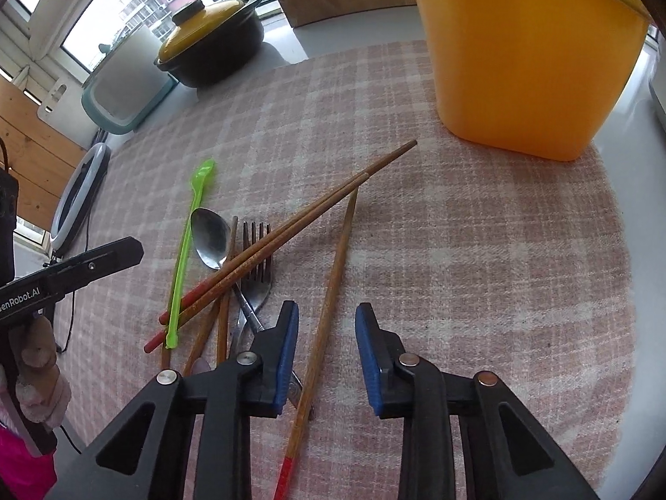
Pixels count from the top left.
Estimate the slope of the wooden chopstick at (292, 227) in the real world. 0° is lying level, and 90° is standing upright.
2 degrees
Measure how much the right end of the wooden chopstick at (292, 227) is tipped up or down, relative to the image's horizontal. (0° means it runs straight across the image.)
up by 36 degrees
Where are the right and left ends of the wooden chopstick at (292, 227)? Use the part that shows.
(415, 140) and (173, 318)
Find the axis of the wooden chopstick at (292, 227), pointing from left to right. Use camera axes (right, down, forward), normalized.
x=0.81, y=-0.59, z=-0.03
